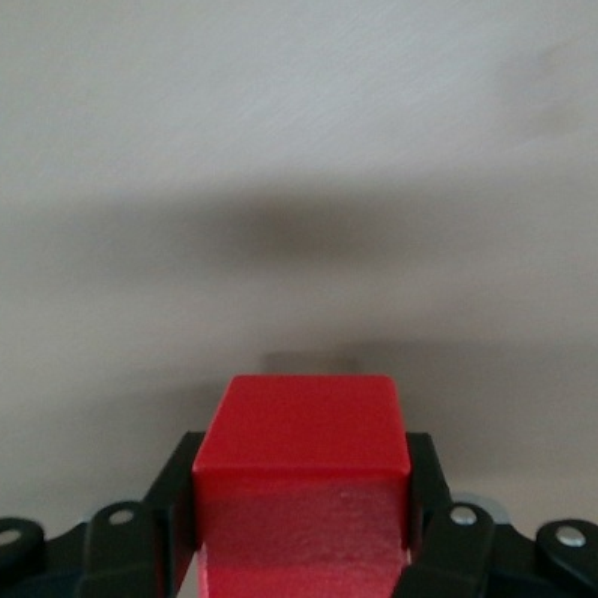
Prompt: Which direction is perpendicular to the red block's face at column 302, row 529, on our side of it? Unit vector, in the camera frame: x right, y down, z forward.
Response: (-0.07, 0.24, -0.97)

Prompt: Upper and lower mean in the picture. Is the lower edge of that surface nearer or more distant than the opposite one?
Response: More distant.

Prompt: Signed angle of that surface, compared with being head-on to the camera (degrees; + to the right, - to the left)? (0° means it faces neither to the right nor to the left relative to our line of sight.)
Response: -4

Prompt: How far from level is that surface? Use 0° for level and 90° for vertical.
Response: 2 degrees.

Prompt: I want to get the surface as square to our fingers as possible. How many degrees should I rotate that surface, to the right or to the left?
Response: 0 degrees.

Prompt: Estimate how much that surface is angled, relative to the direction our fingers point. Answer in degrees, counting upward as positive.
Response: -4

